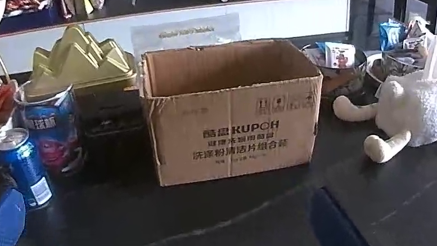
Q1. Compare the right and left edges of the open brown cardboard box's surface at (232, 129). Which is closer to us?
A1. the left edge

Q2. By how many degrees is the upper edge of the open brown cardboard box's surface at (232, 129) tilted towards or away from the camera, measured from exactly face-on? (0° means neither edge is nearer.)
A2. towards the camera by 37 degrees

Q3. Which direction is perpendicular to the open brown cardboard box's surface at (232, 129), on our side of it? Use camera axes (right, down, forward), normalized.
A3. (0.19, 0.57, -0.80)

